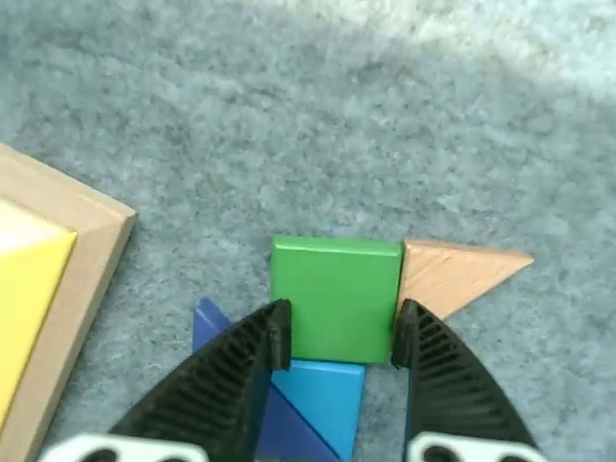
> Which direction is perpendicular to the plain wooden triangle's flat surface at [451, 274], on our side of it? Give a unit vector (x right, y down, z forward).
(-0.09, 0.33, -0.94)
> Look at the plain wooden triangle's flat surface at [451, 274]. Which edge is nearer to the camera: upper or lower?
upper
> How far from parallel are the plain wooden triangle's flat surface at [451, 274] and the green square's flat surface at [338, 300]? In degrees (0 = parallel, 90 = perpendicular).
4 degrees
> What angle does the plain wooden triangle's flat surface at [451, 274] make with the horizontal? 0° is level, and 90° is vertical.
5 degrees
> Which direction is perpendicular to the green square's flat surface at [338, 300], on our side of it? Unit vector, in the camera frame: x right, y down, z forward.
(-0.05, 0.28, -0.96)
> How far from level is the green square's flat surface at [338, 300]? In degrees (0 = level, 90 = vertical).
2 degrees
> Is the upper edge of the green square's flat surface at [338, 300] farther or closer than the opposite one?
closer
